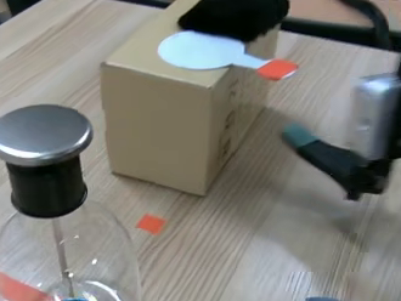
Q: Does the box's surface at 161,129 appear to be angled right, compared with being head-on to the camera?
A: no
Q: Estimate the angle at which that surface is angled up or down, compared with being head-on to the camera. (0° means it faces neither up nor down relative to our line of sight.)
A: 29 deg down
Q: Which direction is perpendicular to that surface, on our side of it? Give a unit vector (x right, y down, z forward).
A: (-0.38, 0.46, -0.80)
